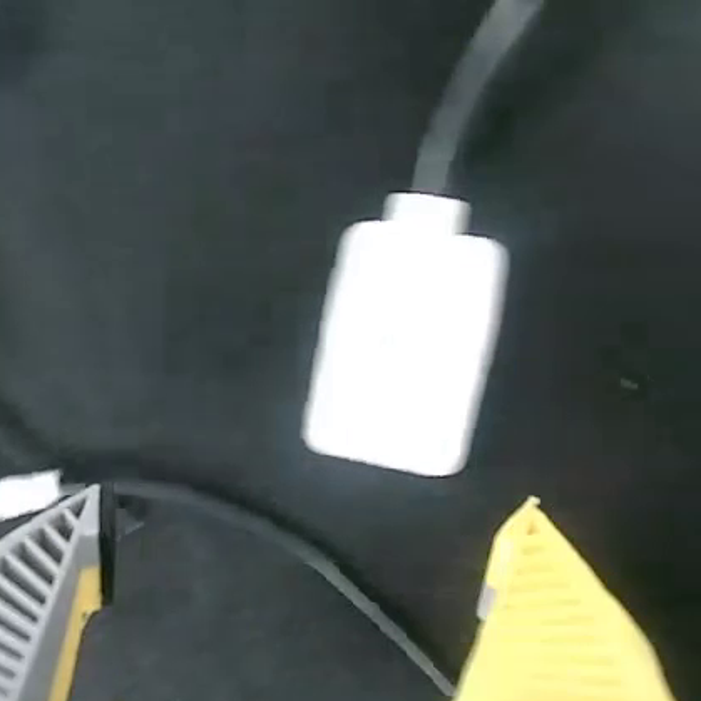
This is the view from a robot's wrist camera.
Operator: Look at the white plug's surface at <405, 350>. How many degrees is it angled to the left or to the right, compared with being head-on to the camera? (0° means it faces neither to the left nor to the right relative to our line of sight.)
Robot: Right by 8 degrees
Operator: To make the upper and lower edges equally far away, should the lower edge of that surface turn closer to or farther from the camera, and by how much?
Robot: Turn it farther from the camera by 2 degrees
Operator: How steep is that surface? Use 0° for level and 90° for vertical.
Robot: 4 degrees
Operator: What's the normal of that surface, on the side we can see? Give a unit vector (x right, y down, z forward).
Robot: x=0.07, y=-0.03, z=-1.00
